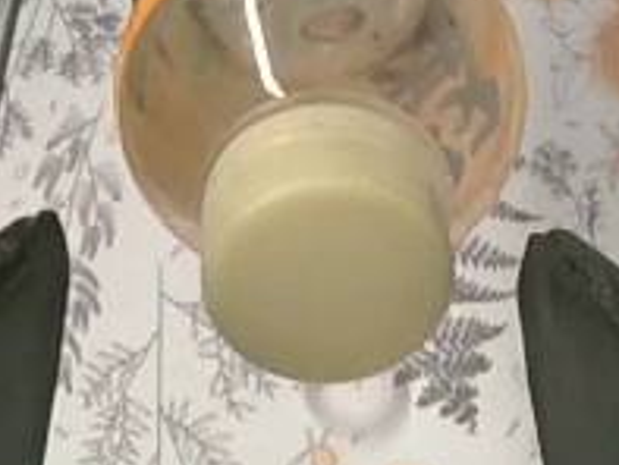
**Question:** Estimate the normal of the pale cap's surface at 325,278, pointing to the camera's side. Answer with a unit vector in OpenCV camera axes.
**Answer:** [0.04, 0.44, -0.90]

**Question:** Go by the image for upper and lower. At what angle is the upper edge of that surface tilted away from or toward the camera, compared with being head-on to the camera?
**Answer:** 28° toward the camera

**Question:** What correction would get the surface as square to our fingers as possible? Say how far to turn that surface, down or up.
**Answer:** Turn it 30° down

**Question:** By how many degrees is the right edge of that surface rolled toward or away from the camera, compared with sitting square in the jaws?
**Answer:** 3° away from the camera

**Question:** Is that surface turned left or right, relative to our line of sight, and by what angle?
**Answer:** 4° right

